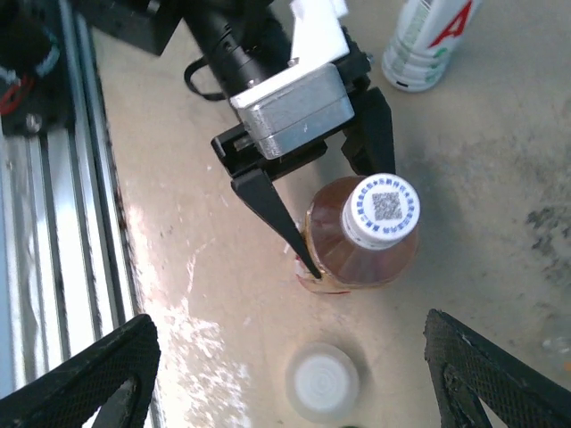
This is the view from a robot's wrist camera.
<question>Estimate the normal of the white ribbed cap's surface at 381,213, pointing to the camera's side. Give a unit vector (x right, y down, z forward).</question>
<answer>(0.01, -0.18, -0.98)</answer>
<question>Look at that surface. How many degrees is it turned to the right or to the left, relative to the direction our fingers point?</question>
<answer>to the right by 2 deg</answer>
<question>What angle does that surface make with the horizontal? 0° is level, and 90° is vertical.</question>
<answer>7 deg</answer>
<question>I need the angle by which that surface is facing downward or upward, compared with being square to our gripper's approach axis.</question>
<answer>upward by 38 deg</answer>
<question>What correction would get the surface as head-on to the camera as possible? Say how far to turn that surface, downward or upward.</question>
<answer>turn it downward by 11 deg</answer>
